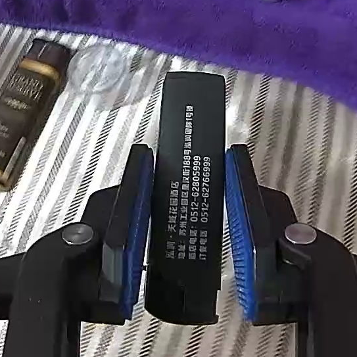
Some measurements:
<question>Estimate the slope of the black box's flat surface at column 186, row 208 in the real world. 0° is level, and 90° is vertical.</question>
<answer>6 degrees</answer>
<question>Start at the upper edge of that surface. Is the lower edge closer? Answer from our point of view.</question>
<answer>yes</answer>
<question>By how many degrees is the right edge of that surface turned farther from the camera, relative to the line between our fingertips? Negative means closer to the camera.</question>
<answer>1</answer>
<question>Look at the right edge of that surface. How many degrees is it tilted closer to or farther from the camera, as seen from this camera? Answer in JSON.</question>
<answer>{"direction": "none", "degrees": 0}</answer>
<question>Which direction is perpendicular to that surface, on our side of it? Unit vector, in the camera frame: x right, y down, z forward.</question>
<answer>[-0.01, -0.25, -0.97]</answer>
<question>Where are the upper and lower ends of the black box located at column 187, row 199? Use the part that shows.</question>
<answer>column 197, row 72 and column 176, row 324</answer>
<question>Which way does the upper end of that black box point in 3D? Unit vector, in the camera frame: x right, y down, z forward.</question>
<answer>[0.09, -0.97, 0.24]</answer>
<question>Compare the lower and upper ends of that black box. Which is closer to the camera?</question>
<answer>lower</answer>
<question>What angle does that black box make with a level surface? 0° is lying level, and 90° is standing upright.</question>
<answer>3 degrees</answer>
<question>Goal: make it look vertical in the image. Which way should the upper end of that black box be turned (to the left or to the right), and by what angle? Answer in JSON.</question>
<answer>{"turn": "left", "degrees": 5}</answer>
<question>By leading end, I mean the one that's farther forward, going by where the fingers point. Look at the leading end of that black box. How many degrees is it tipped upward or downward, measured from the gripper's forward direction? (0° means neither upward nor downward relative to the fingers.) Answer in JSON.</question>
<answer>{"direction": "up", "degrees": 43}</answer>
